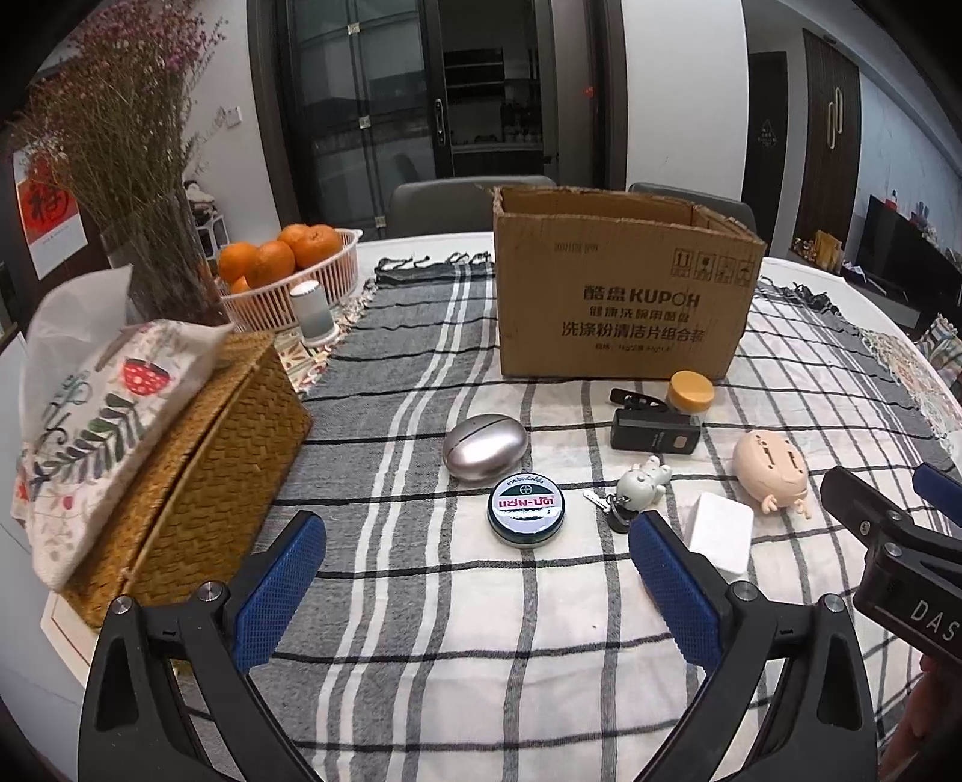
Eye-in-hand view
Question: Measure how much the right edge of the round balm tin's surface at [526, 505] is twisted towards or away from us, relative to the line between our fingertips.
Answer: towards by 5°

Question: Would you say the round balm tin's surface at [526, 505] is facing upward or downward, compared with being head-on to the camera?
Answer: up

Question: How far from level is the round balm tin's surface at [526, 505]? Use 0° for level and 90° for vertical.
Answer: 1°

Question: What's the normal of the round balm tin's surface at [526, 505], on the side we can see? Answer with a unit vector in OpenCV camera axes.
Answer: x=-0.07, y=-0.74, z=-0.67

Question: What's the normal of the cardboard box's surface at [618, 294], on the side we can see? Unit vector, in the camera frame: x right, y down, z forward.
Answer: x=-0.07, y=0.66, z=-0.75

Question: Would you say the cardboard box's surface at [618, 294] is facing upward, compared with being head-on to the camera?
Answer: nope

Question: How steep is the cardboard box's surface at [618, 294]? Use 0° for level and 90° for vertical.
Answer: 90°

